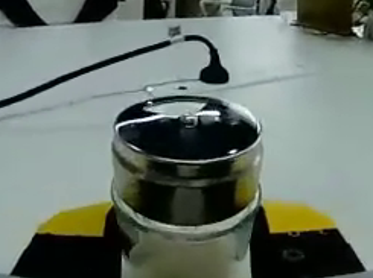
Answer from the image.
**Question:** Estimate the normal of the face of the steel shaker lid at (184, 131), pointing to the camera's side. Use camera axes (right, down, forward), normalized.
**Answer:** x=0.02, y=-0.83, z=-0.56

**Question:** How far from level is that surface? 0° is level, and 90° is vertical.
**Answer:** 5°.

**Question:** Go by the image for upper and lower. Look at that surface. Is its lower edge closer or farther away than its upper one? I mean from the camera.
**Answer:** Closer.

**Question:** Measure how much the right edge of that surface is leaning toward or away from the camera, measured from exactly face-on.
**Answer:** 2° away from the camera.

